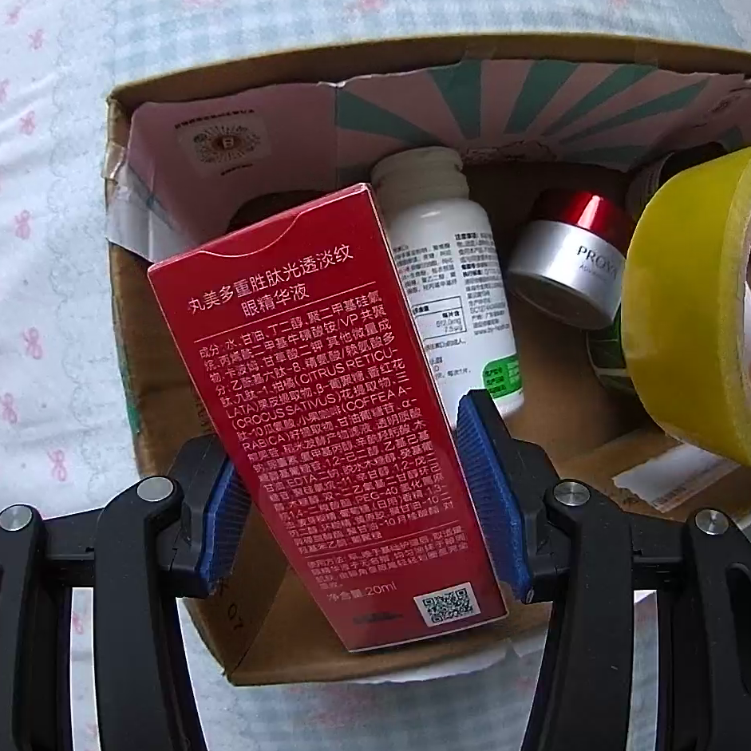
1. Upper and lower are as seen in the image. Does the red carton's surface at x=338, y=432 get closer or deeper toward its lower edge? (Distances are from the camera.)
deeper
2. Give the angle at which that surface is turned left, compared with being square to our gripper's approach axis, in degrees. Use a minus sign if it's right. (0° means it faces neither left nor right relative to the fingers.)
0
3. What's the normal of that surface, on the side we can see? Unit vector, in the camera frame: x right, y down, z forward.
x=0.03, y=0.33, z=-0.94
